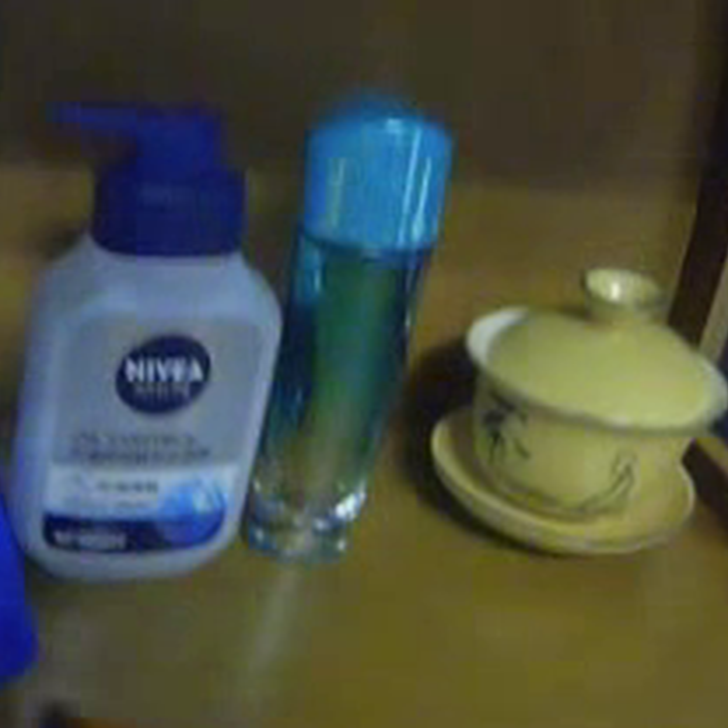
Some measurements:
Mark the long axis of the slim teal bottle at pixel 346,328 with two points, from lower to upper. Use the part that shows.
290,559 and 382,93
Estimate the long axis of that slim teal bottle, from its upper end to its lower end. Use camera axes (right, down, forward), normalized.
x=-0.17, y=0.87, z=0.46
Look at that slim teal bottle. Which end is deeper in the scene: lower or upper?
the lower end
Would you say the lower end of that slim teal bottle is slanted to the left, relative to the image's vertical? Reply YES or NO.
YES
